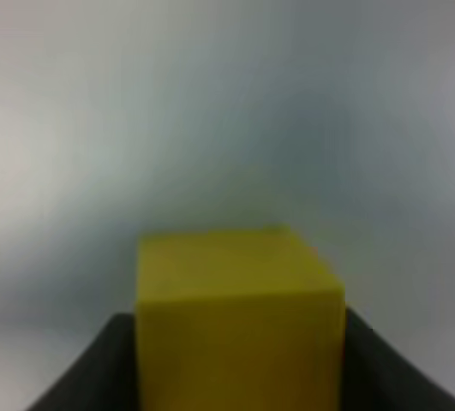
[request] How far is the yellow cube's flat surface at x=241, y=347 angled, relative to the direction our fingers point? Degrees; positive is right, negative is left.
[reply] 4
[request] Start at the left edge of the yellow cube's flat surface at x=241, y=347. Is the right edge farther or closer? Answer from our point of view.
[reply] Farther.
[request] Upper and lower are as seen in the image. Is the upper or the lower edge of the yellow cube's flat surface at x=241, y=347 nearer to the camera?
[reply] The upper edge.
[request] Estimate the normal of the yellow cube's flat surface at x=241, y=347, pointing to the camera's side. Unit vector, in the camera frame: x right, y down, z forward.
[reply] [0.11, 0.19, -0.98]
